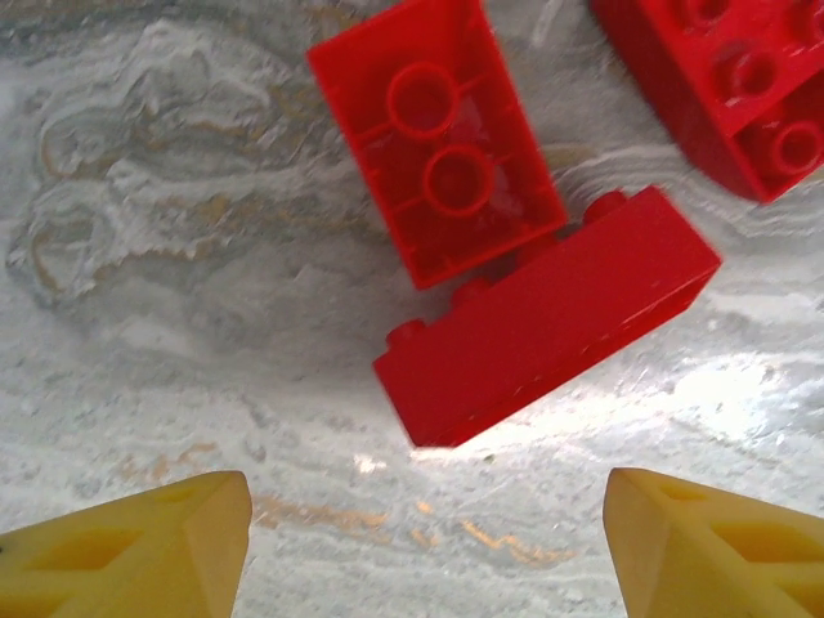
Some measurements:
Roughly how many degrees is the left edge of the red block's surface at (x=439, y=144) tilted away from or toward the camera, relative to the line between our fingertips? 0°
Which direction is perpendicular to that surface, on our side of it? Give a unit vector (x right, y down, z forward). [-0.03, 0.29, -0.96]
